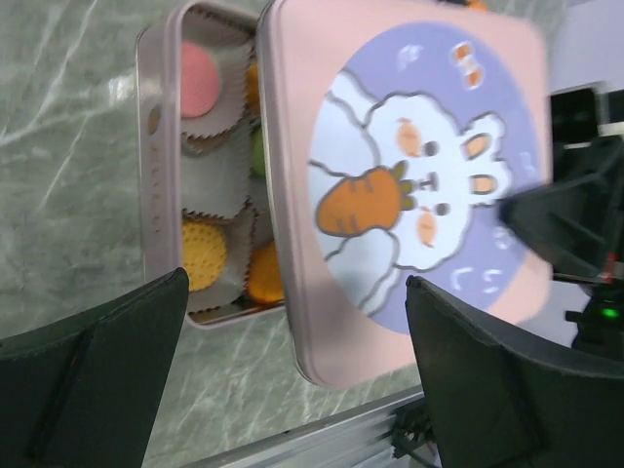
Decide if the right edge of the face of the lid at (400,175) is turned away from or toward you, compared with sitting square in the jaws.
Away from me.

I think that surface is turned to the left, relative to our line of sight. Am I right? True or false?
False.

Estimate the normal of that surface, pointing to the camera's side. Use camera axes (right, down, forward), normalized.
(0.47, 0.06, -0.88)

